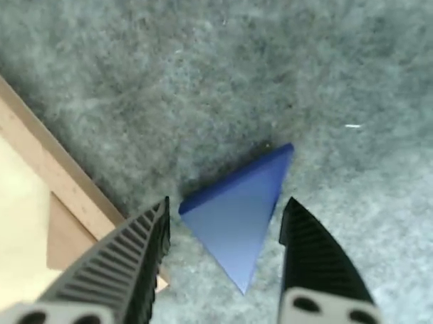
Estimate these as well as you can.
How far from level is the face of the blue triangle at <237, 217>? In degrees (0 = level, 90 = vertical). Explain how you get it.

Normal (right, down, forward): [0.02, 0.40, -0.92]
Up: [0.02, 0.44, -0.90]
Result: 3 degrees

